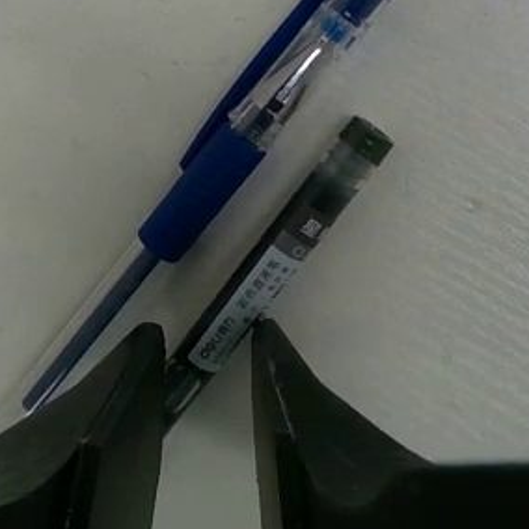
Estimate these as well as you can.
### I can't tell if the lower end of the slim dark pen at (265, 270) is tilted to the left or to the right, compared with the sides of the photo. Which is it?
left

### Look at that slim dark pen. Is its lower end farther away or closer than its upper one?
farther away

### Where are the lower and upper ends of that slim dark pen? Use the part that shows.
(154, 414) and (375, 126)

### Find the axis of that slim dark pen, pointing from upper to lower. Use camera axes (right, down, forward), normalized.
[-0.58, 0.76, 0.27]

